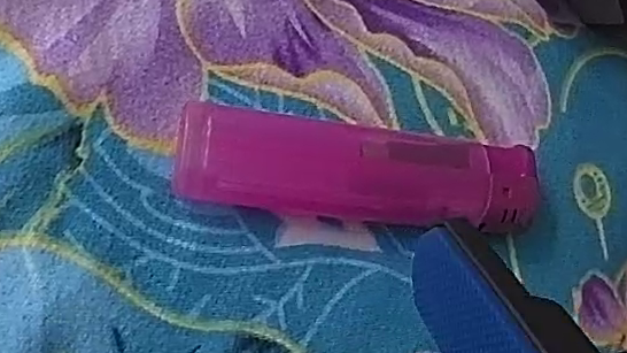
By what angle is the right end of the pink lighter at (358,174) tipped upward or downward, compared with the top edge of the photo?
Down by 9 degrees.
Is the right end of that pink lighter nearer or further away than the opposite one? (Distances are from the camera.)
Further away.
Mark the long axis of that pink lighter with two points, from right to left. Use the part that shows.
(539,198) and (177,143)
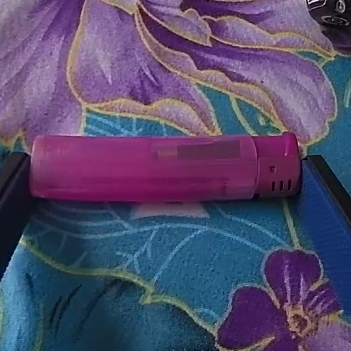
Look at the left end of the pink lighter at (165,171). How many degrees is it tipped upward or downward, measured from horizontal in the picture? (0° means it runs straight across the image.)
Down by 1 degree.
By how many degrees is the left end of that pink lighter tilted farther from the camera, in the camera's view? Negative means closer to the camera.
-4
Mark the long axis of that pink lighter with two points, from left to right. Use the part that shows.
(29,168) and (300,164)
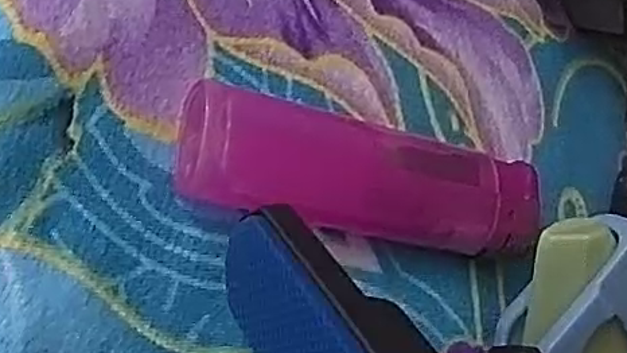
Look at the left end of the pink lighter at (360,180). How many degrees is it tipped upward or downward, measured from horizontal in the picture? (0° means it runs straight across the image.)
Up by 15 degrees.
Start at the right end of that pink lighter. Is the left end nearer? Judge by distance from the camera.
Yes.
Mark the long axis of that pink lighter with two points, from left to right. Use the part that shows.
(178,130) and (540,225)
